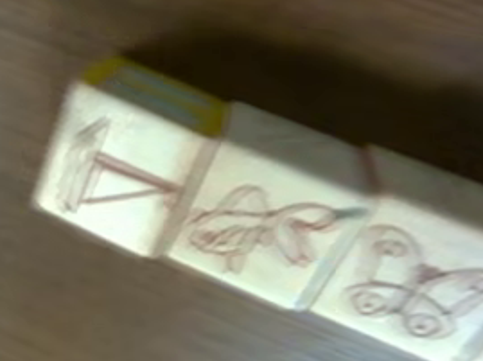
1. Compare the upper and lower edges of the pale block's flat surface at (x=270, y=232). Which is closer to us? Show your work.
Normal (right, down, forward): (-0.02, 0.37, -0.93)
Result: upper
